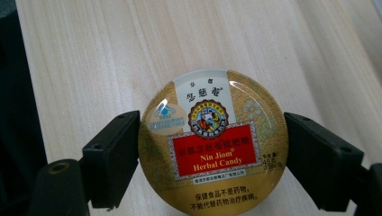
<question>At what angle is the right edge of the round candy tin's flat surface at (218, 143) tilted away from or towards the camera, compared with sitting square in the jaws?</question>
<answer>towards the camera by 2°</answer>
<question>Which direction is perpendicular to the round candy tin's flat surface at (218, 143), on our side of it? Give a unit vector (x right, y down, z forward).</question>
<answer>x=-0.02, y=-0.04, z=-1.00</answer>
